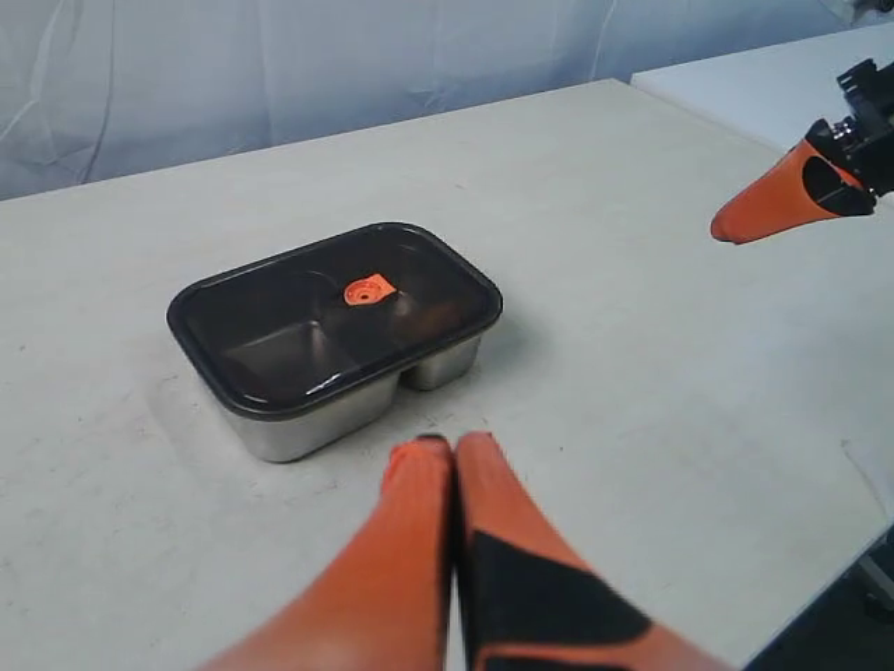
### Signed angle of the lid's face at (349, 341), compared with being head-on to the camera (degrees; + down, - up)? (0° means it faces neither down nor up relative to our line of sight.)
-50

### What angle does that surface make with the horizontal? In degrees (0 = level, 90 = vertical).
3°

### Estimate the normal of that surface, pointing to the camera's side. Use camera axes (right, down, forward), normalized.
[0.06, -0.77, -0.63]

